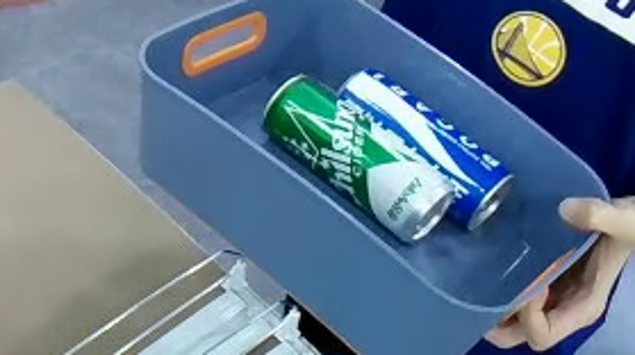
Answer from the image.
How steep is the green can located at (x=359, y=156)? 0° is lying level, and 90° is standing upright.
2 degrees.
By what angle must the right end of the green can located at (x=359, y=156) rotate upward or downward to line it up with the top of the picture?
Turn it 38 degrees up.
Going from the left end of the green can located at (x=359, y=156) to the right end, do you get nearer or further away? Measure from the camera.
Nearer.
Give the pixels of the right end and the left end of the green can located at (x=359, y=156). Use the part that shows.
(x=439, y=222) and (x=275, y=93)
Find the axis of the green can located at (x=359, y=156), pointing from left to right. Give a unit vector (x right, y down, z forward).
[0.72, 0.59, -0.37]
